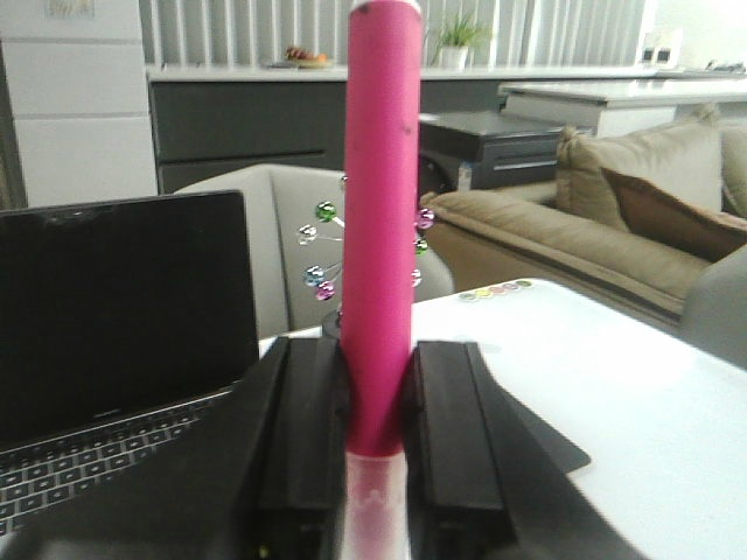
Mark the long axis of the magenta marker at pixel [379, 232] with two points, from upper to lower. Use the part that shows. [386, 0] and [372, 456]
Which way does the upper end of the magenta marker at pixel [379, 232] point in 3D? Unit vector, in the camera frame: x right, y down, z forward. (0.03, -0.99, -0.13)
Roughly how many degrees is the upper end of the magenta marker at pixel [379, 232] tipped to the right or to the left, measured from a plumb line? 1° left
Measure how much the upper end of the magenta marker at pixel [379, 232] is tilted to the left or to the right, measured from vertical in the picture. 2° right
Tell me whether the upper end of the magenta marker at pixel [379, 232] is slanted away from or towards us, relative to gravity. Away
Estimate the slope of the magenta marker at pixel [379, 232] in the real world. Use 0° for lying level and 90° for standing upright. 74°
